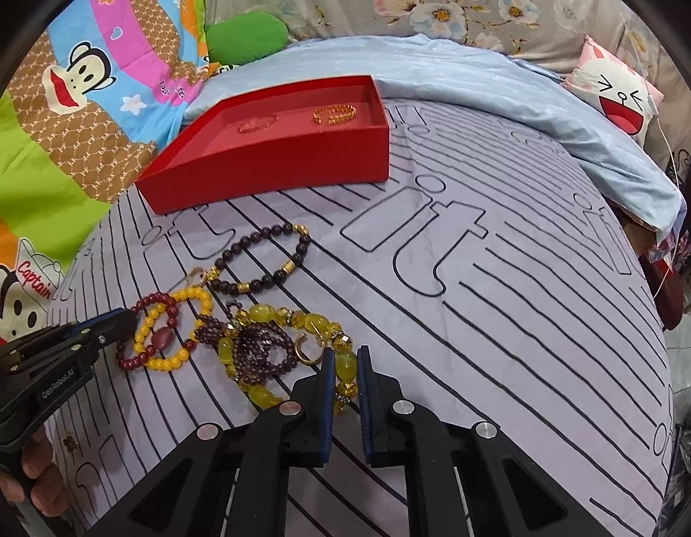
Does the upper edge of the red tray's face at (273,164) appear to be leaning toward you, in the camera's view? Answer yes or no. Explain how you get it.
Normal (right, down, forward): [-0.01, 0.81, -0.58]
Result: yes

